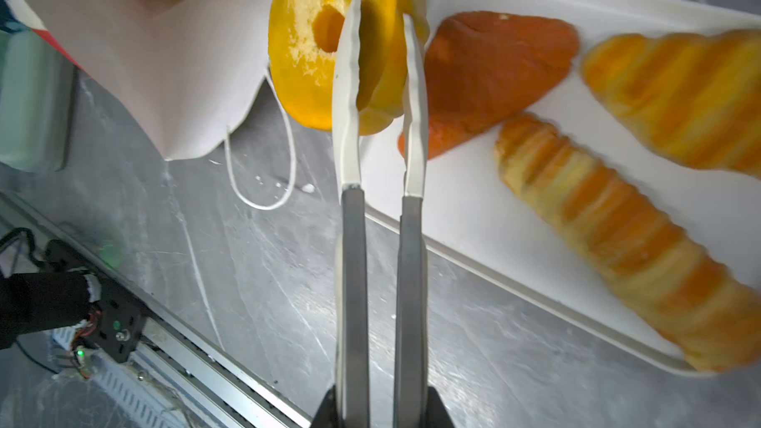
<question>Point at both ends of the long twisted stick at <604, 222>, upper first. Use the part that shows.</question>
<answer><506, 121> and <743, 365></answer>
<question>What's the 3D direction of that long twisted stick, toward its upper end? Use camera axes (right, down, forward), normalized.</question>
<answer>x=-0.63, y=-0.74, z=0.26</answer>
